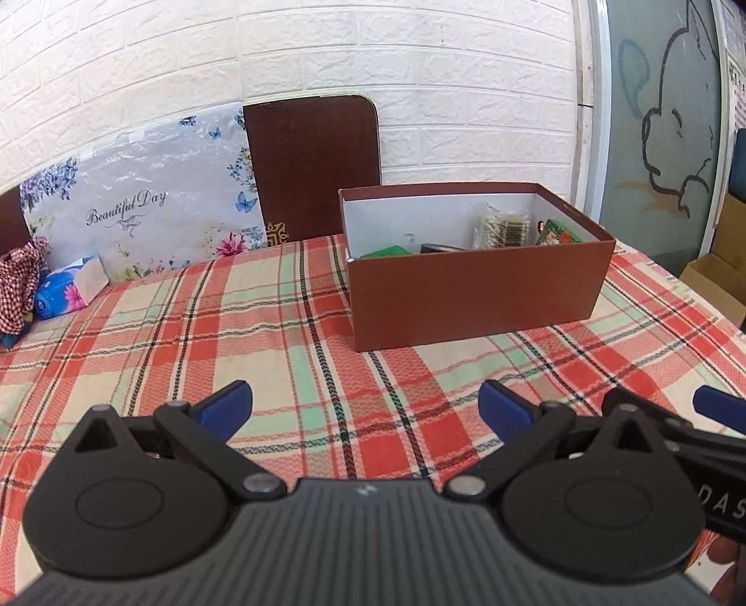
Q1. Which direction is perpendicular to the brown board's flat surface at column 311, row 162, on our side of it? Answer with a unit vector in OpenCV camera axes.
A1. [0.25, 0.48, -0.84]

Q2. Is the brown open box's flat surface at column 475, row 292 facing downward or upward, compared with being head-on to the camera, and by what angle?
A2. 39° down

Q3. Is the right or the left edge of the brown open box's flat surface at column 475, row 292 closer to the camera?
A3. Left

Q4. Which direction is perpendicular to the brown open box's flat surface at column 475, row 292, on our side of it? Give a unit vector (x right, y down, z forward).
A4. [0.12, 0.62, -0.77]

